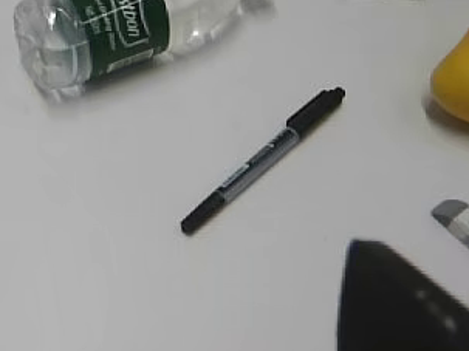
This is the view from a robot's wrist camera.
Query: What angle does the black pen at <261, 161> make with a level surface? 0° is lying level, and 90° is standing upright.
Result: 1°
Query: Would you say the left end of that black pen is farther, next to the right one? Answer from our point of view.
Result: nope
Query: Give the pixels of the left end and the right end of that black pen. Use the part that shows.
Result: <183, 232> and <342, 88>
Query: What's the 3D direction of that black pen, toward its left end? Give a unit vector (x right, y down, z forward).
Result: x=-0.64, y=0.58, z=-0.51
